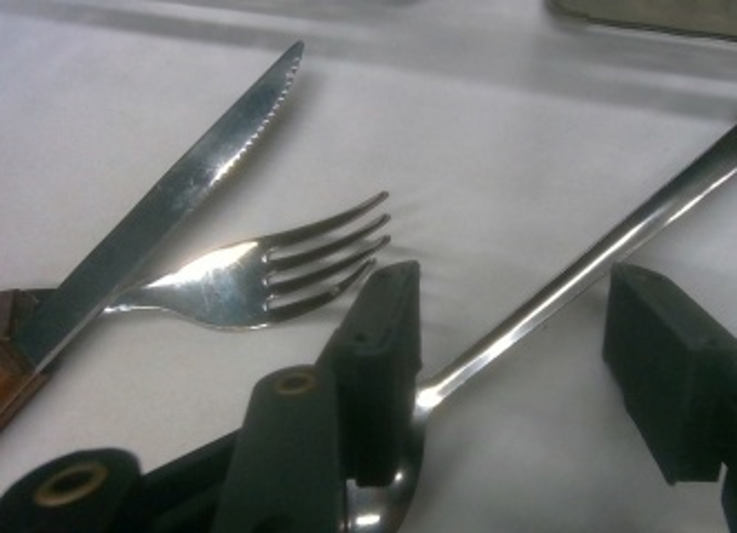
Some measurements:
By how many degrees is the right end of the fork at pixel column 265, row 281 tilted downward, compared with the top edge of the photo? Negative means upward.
-9
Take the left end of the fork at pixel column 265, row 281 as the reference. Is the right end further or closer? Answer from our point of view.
Closer
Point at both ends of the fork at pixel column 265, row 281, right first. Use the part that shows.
column 398, row 261 and column 101, row 306
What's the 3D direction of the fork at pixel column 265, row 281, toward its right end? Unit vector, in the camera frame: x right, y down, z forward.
(0.96, -0.15, -0.25)
